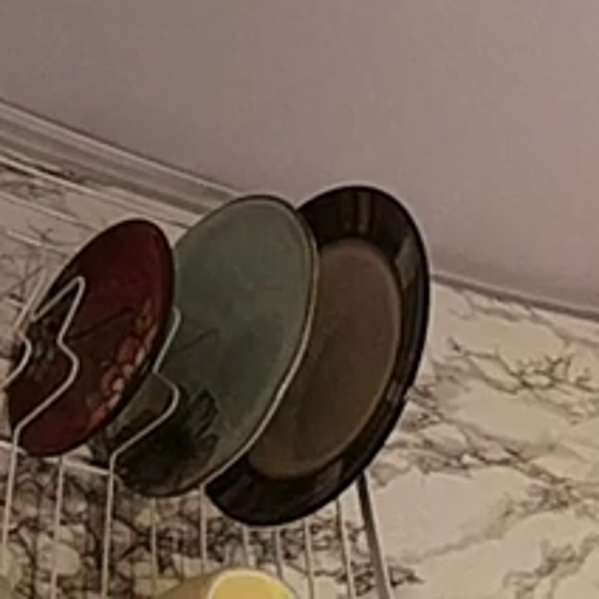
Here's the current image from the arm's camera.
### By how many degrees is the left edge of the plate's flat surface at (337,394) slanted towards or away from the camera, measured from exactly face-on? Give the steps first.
Normal (right, down, forward): (-0.76, -0.39, -0.52)
Result: Away by 52°

